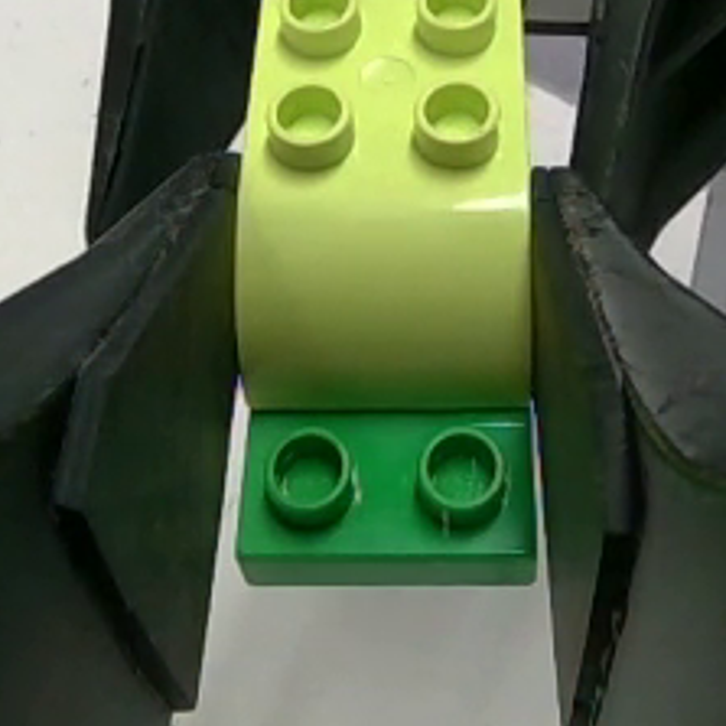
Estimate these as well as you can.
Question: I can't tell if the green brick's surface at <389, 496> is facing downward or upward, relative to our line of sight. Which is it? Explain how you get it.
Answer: Normal (right, down, forward): (-0.08, -0.44, -0.89)
Result: Up.

